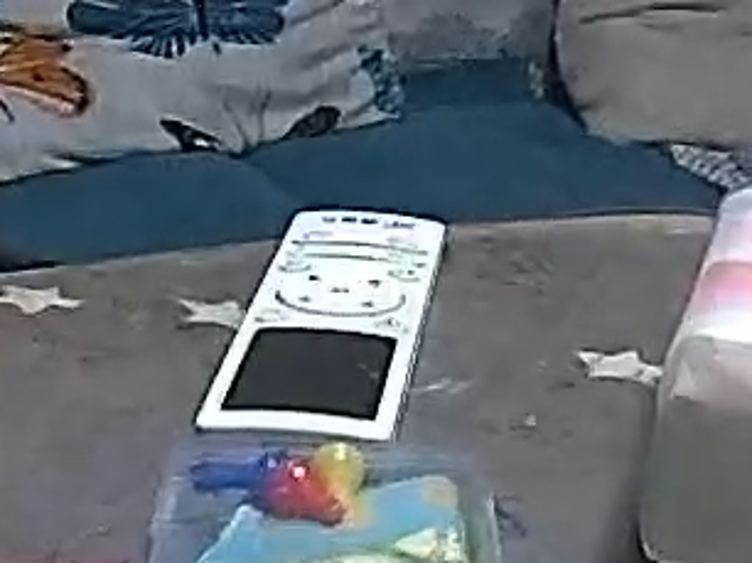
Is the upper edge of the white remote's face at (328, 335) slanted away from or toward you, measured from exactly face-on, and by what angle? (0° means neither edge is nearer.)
68 degrees away
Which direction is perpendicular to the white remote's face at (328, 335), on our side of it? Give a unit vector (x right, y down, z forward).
(0.06, -0.93, -0.35)
